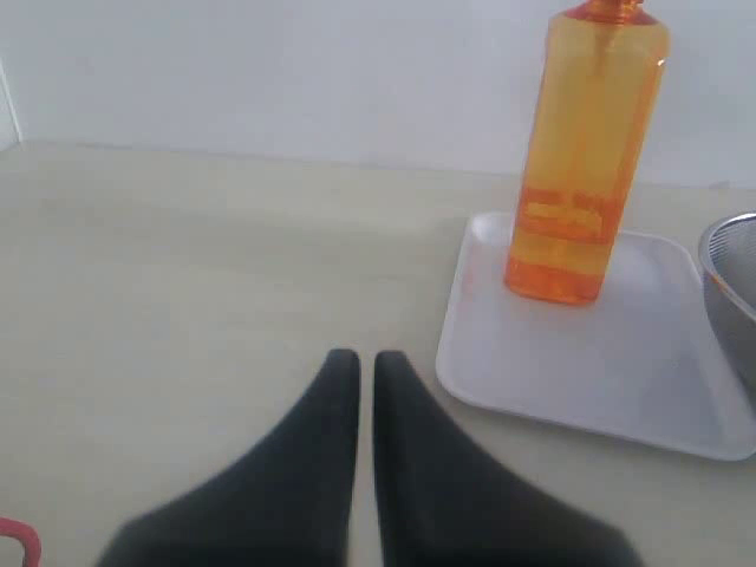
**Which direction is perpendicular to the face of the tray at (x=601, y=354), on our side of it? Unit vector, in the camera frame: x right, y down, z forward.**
x=0.05, y=-0.82, z=-0.57

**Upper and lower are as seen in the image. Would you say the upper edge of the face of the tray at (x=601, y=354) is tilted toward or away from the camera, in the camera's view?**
Away

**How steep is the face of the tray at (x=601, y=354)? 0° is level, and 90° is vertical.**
0°

